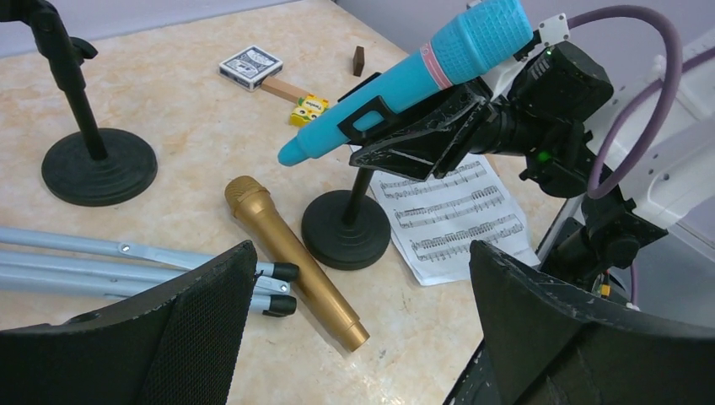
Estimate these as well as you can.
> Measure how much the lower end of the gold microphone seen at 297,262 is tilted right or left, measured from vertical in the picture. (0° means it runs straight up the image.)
38° right
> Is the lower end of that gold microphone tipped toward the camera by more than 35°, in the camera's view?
Nope
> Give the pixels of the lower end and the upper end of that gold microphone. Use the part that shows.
361,344 and 233,179
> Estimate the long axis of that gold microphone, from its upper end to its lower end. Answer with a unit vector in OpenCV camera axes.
[0.63, 0.74, -0.24]
